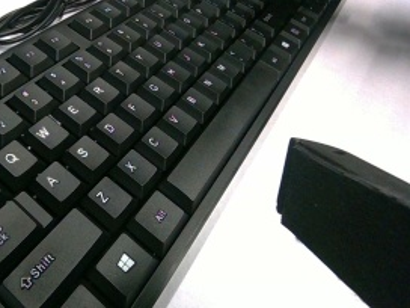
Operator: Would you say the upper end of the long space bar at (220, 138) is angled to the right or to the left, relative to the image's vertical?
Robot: Right
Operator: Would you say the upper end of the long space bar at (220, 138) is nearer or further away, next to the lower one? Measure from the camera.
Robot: Further away
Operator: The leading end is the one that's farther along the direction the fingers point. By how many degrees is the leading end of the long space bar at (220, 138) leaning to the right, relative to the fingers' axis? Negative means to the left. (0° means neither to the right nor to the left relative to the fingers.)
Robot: 42
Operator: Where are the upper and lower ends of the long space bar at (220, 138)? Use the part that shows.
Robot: (271, 67) and (174, 202)
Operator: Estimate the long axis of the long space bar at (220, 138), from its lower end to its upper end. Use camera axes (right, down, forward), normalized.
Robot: (0.42, -0.59, 0.69)
